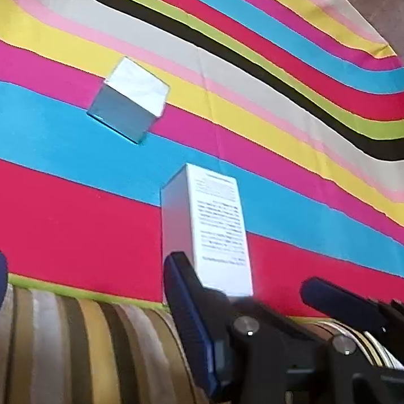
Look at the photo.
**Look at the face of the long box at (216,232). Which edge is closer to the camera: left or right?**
The left edge

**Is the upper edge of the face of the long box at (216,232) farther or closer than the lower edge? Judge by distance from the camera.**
Farther

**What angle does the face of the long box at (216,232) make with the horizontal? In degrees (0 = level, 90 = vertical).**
2 degrees

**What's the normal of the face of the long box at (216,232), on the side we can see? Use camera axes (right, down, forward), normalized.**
x=0.59, y=-0.44, z=-0.67

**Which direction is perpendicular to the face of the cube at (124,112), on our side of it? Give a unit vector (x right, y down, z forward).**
x=-0.15, y=0.74, z=-0.66

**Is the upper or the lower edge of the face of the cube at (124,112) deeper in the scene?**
The lower edge

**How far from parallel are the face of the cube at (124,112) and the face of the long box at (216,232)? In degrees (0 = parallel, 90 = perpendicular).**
88 degrees

